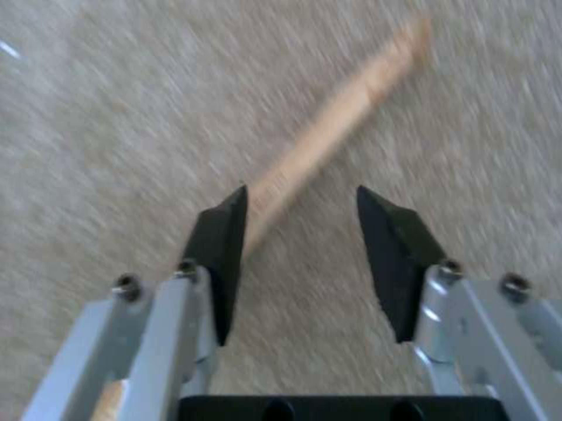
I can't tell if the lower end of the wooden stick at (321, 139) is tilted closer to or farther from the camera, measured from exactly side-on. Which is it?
Closer to the camera.
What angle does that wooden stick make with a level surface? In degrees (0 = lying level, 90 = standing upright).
2°.
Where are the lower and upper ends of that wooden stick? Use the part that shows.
(232, 239) and (428, 20)
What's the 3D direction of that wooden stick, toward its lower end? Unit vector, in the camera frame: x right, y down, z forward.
[-0.75, 0.64, -0.15]
